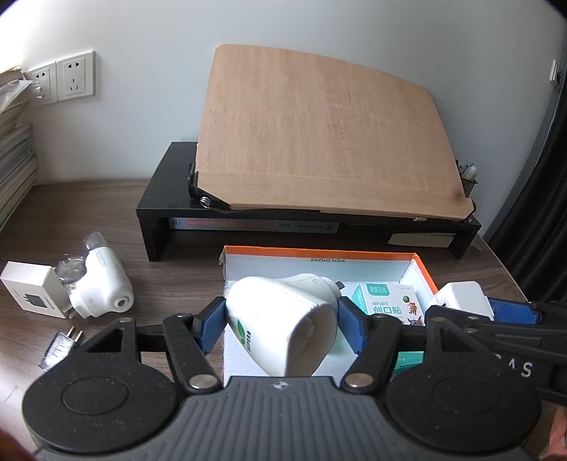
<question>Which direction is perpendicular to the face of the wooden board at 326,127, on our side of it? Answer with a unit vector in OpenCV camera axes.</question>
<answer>x=0.21, y=-0.26, z=-0.94</answer>
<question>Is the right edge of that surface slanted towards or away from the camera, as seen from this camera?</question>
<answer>Away.</answer>
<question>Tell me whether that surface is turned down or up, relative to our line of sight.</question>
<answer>Up.</answer>
